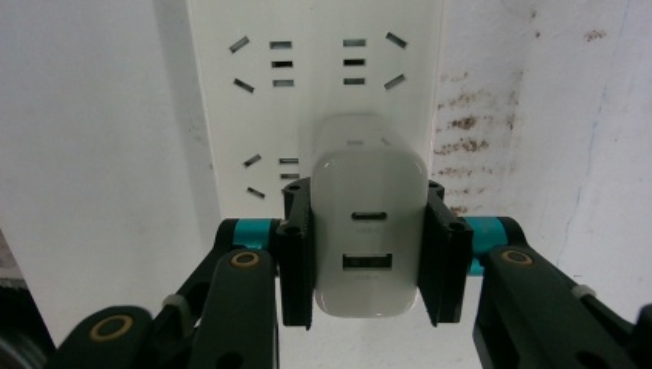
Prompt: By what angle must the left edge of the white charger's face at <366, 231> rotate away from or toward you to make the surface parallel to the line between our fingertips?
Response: Turn it 2 degrees away from me.

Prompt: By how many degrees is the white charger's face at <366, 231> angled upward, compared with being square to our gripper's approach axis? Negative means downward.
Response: -2

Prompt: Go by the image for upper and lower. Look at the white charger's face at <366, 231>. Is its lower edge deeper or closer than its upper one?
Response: Deeper.

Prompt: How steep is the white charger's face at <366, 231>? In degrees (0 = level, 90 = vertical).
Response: 4 degrees.

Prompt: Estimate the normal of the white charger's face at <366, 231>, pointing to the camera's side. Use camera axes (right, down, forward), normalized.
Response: [0.04, 0.33, -0.94]

